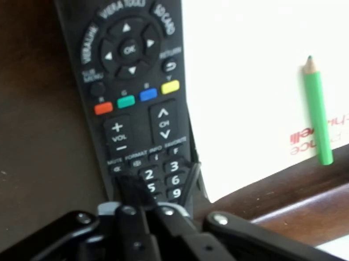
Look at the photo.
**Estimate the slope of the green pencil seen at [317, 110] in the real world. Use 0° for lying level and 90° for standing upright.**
4 degrees

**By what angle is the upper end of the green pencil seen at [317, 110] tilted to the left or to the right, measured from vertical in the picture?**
10 degrees left

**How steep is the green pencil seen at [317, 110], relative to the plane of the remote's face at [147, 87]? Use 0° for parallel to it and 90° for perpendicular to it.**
4 degrees

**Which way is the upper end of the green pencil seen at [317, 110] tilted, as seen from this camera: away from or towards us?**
Towards

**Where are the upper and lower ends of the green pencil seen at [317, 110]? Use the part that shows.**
[308, 56] and [326, 164]

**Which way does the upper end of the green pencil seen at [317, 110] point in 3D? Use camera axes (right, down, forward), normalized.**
x=-0.35, y=-0.73, z=-0.59

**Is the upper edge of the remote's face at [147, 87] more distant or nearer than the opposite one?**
Nearer

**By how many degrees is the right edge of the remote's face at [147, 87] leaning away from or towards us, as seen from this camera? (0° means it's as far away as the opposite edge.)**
22 degrees away

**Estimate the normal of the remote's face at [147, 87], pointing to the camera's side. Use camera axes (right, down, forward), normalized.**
x=0.40, y=0.51, z=-0.76

